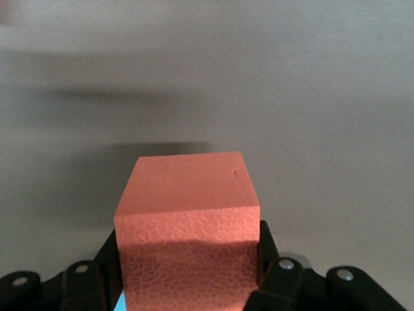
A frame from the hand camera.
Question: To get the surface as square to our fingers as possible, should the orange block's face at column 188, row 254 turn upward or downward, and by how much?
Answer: turn it up by 4°

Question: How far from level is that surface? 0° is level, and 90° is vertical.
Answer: 7°

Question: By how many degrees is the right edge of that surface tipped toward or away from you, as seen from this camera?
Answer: away by 1°

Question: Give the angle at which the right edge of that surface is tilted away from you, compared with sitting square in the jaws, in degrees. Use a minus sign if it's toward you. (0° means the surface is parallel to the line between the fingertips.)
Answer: 4

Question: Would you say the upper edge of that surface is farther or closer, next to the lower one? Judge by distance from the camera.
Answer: closer

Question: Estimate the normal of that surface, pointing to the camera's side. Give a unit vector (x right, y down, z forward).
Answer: x=0.07, y=0.29, z=-0.95

